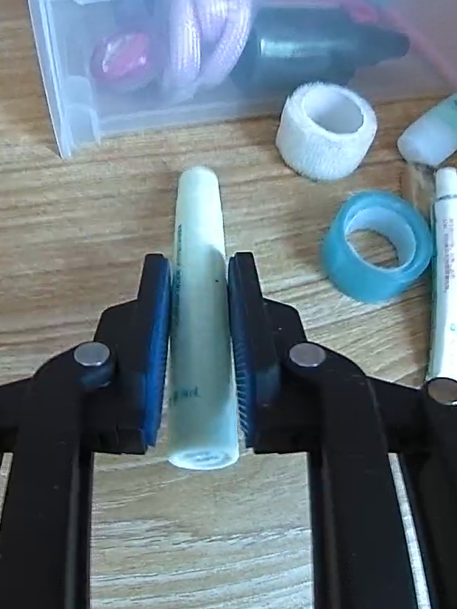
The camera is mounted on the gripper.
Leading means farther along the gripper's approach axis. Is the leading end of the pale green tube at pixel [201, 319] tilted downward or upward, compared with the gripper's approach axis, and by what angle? Upward by 17 degrees
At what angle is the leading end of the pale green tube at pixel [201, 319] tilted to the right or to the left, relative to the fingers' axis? 0 degrees
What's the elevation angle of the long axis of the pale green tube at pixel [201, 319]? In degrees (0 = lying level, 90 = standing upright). 18 degrees
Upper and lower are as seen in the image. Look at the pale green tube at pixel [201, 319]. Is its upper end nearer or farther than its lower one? Farther
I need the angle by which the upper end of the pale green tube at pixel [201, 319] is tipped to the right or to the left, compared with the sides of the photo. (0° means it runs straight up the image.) To the left by 1 degree
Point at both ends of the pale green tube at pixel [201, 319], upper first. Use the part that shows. [199, 167] and [204, 469]
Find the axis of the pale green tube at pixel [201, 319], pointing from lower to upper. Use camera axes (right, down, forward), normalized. [-0.06, -0.78, 0.63]
